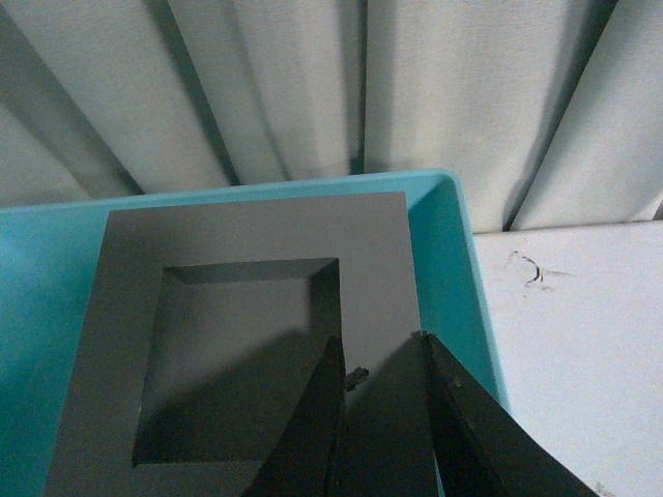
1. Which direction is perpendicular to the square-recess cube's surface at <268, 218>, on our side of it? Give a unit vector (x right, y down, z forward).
x=-0.10, y=-0.42, z=-0.90
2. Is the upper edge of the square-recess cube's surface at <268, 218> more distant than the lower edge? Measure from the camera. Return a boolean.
True
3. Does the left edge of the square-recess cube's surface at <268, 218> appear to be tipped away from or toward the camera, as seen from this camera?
Away
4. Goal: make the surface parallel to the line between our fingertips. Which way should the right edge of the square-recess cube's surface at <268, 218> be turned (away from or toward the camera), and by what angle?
Turn it away from the camera by 7 deg
